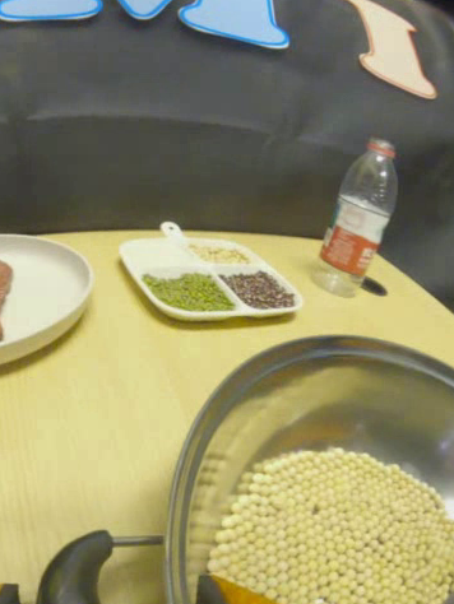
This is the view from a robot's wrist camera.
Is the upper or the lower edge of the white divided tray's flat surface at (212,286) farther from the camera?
upper

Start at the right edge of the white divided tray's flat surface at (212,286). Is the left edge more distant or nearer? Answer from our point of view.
nearer

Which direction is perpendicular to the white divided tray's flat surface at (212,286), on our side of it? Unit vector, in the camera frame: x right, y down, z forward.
(0.25, -0.82, -0.51)

